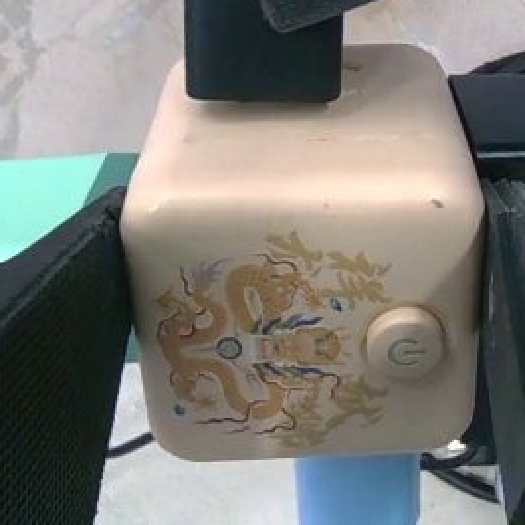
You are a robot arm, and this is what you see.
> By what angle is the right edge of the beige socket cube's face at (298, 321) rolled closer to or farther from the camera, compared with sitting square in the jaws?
4° farther
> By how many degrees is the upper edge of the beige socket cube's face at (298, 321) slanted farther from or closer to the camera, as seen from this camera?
37° closer
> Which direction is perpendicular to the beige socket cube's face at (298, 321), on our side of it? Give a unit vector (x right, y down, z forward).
x=-0.02, y=0.55, z=-0.83
